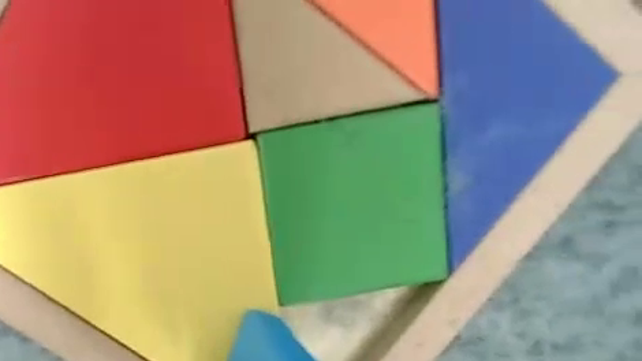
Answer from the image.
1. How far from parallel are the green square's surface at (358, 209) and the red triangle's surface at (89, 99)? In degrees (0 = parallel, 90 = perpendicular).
1 degree
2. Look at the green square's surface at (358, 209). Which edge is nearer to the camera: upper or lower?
Upper
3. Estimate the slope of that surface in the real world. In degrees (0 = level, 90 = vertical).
2 degrees
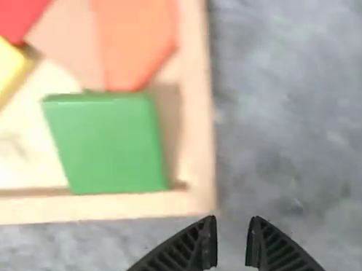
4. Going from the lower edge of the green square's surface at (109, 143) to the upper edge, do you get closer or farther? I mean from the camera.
Closer
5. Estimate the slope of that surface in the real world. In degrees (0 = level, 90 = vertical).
16 degrees
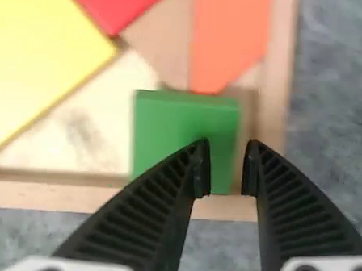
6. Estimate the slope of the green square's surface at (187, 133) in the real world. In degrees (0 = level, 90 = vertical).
7 degrees
